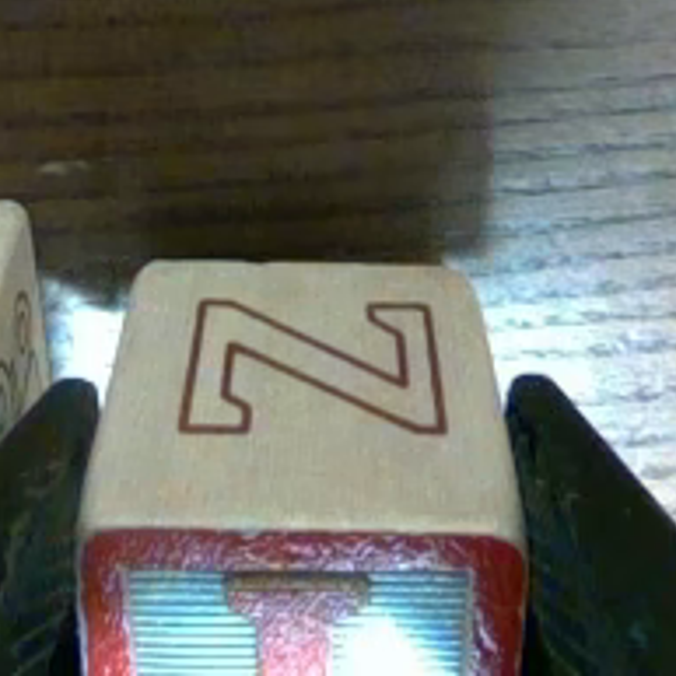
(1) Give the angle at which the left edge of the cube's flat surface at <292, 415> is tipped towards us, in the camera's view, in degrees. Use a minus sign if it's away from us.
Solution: 0
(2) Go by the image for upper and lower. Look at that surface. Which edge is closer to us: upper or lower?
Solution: Lower.
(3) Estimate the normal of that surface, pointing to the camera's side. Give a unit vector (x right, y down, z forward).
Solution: [0.02, -0.79, -0.61]
